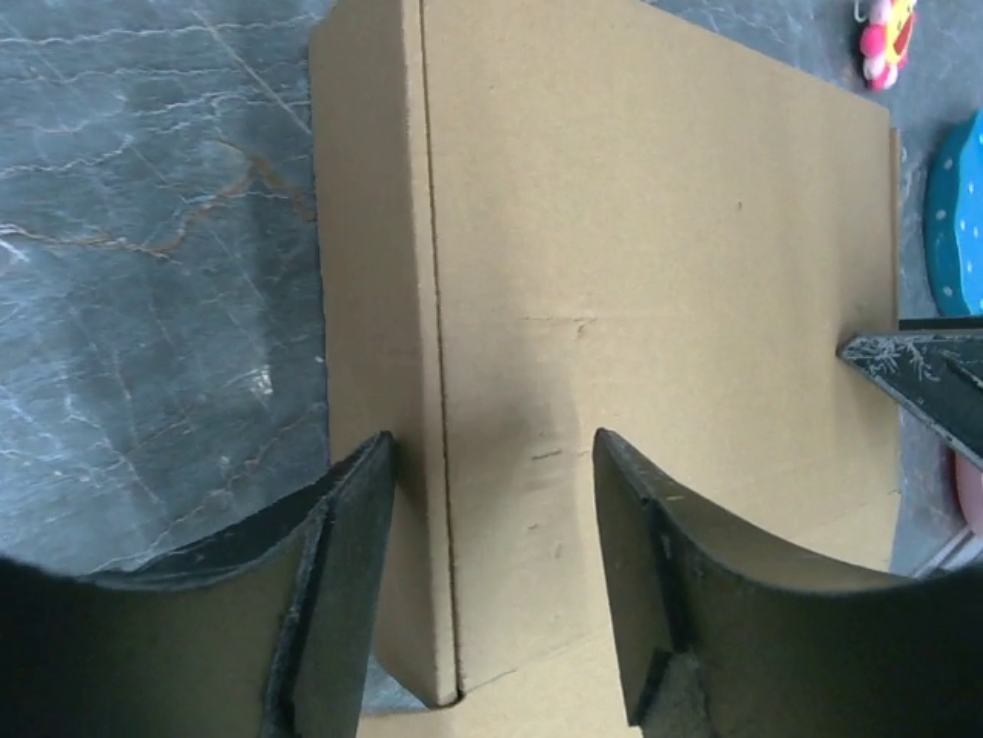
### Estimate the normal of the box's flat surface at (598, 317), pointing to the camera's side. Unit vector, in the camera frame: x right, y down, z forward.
(0.59, 0.00, -0.81)

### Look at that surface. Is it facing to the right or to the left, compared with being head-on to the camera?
to the right

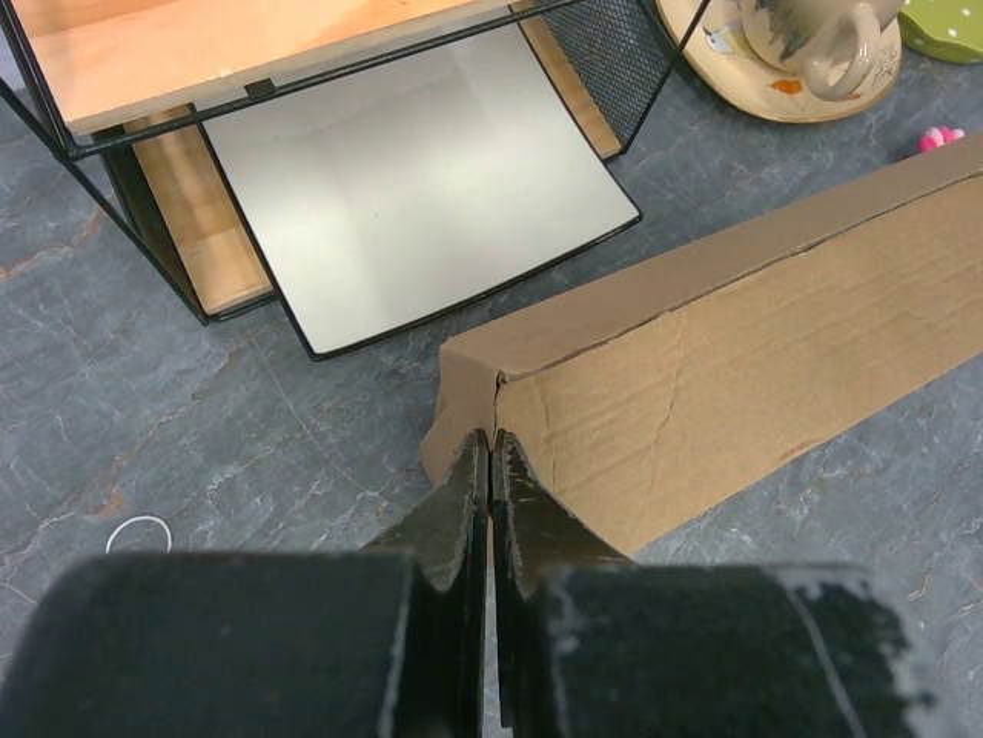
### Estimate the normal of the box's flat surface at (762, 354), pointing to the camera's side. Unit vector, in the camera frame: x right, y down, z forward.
(0.25, 0.00, -0.97)

